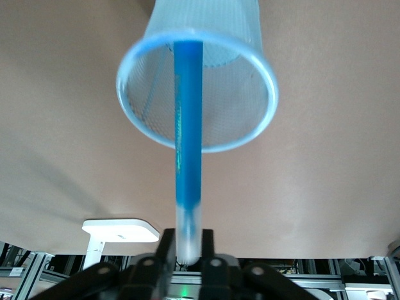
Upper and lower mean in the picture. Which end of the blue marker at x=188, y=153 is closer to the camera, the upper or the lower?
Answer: Upper.
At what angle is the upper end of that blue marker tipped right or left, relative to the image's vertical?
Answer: 0 degrees.
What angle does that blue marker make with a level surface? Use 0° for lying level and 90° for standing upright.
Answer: 36 degrees.
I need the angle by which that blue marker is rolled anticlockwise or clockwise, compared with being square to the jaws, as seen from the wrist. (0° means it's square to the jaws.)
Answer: 2 degrees clockwise.
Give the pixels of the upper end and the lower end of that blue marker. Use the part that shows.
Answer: x=187, y=40 and x=188, y=264
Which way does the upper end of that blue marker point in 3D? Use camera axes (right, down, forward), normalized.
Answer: x=0.01, y=-0.96, z=-0.29
